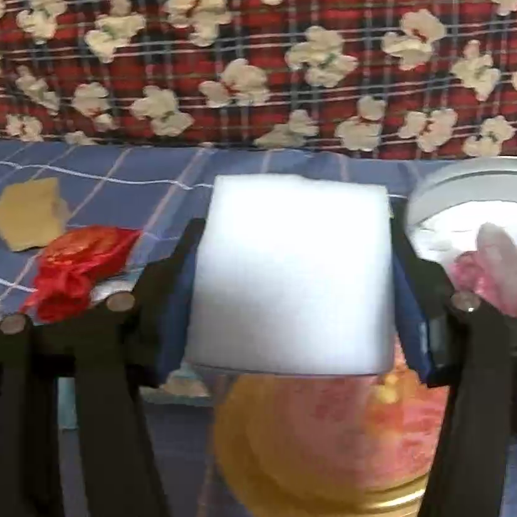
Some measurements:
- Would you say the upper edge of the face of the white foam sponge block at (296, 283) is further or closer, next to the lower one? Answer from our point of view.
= Further.
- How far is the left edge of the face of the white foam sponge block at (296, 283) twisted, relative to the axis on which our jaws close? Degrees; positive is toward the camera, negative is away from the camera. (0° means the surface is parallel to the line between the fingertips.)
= 4
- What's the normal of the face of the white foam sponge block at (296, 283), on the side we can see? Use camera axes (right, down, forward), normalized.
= x=0.00, y=-0.25, z=-0.97
